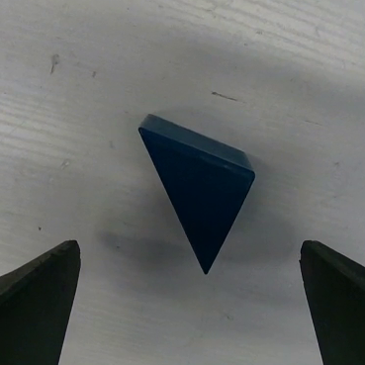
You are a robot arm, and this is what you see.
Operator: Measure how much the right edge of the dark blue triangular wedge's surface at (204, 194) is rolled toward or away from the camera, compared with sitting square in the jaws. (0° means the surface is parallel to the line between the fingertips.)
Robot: 0 degrees
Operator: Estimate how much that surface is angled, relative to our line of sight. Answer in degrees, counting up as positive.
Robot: -22
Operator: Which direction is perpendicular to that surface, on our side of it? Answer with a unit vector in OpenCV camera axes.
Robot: (-0.04, 0.35, -0.93)
